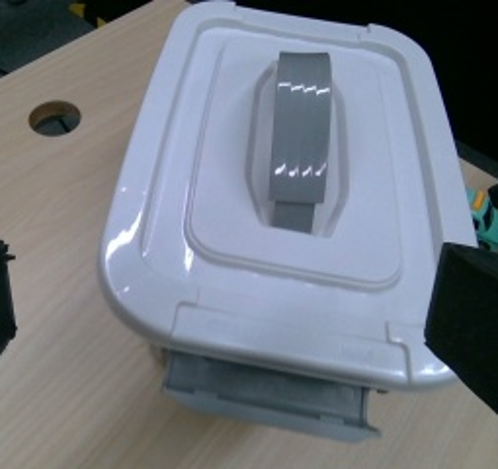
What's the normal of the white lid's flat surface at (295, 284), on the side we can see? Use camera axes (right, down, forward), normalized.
(0.23, -0.53, -0.82)

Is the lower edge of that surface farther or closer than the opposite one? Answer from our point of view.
closer

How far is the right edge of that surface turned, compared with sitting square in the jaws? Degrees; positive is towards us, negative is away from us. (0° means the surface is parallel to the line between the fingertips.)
-5

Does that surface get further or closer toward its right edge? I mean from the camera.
further

